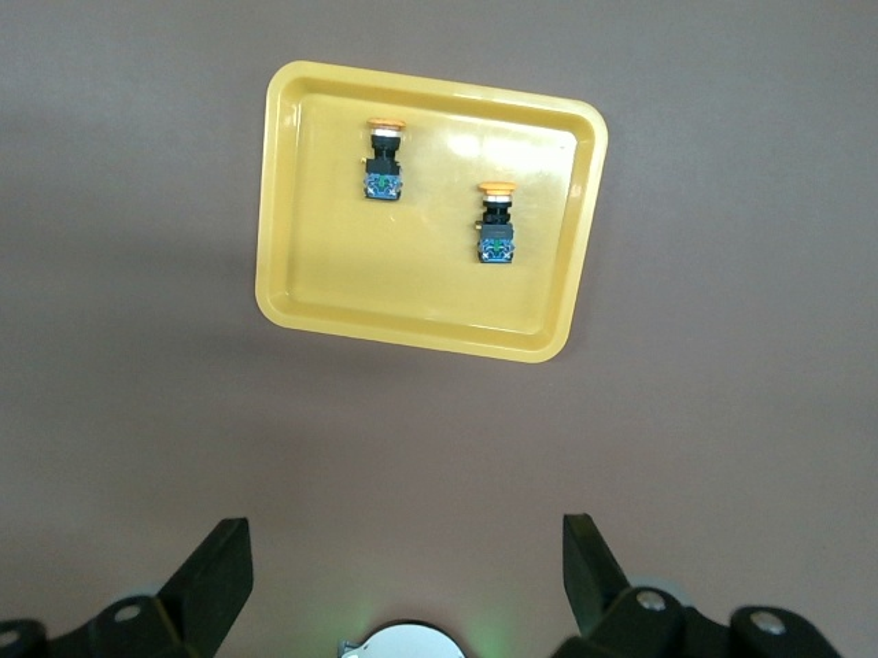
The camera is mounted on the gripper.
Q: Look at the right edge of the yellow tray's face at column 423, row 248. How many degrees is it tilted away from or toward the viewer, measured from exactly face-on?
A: 4° toward the viewer.
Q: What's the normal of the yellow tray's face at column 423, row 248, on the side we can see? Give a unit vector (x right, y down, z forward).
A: (-0.04, 0.24, -0.97)
